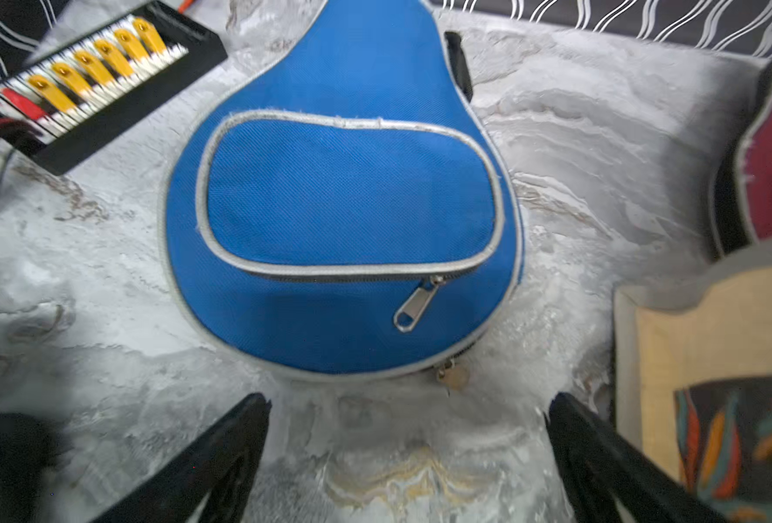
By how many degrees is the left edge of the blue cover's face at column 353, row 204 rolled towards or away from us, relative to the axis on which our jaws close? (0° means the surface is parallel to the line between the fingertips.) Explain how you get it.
Normal (right, down, forward): [0.05, -0.29, -0.95]
Line between the fingertips: [1.00, 0.00, -0.09]
Result: 8 degrees towards

